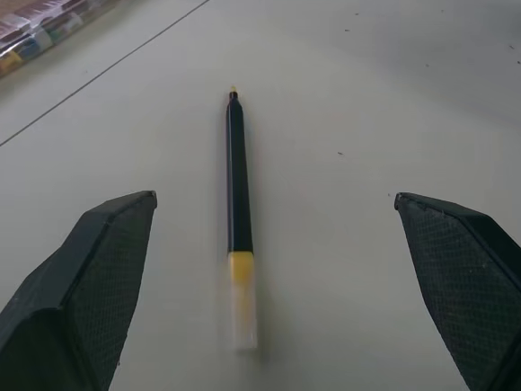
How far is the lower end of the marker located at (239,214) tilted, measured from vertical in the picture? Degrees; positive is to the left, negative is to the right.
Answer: -3
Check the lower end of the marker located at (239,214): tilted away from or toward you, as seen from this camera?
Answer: Toward
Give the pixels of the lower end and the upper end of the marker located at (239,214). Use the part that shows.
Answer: (245,349) and (233,87)
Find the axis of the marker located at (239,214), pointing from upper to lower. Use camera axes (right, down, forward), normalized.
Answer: x=0.07, y=0.86, z=-0.51
